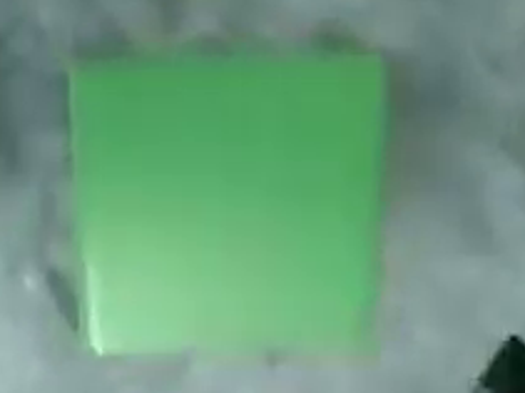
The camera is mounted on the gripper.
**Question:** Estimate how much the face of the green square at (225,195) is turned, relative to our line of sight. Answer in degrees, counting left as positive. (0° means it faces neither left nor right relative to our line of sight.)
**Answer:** -3

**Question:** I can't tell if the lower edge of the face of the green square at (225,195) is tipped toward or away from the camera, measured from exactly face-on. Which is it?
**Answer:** away from the camera

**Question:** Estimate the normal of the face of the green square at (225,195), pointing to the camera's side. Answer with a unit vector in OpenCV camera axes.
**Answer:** (0.09, 0.30, -0.95)

